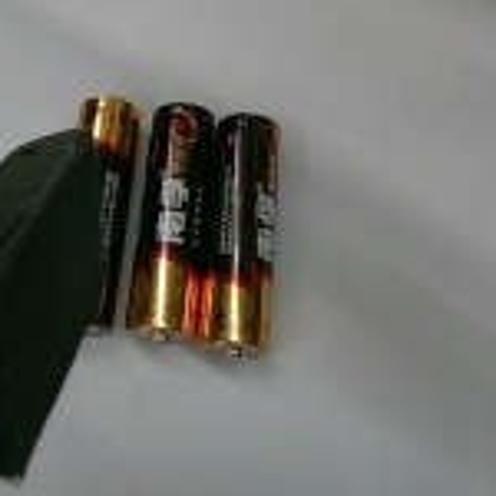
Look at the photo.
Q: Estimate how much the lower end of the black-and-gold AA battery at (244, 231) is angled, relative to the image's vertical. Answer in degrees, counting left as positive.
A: 5
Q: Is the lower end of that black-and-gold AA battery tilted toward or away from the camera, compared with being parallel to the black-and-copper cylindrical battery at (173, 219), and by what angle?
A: Away from the camera by 2 degrees
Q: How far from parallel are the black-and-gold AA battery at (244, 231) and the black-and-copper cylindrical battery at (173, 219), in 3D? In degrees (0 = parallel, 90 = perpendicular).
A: 2 degrees
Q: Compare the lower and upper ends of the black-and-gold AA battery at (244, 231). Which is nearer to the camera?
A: The lower end
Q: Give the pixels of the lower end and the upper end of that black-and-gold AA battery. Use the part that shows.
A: (234, 353) and (254, 114)
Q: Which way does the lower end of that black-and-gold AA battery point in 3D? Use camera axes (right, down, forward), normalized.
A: x=-0.08, y=0.97, z=-0.23
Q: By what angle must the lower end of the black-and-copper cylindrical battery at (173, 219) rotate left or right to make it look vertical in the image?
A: Turn it right by 7 degrees
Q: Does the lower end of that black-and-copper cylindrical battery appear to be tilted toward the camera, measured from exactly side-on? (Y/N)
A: Y
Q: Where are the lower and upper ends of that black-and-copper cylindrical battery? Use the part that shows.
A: (159, 340) and (187, 103)
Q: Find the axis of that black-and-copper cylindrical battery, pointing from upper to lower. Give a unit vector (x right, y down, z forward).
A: x=-0.07, y=0.96, z=-0.26
